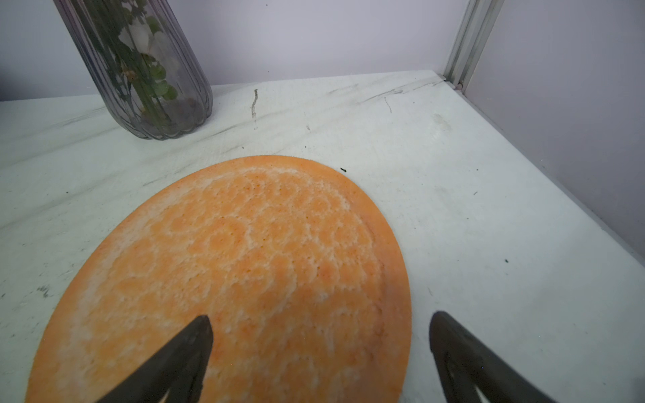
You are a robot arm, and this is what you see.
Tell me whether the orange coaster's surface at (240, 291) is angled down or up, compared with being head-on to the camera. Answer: Up
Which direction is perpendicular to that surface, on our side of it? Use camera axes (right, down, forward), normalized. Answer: [0.03, -0.65, -0.76]
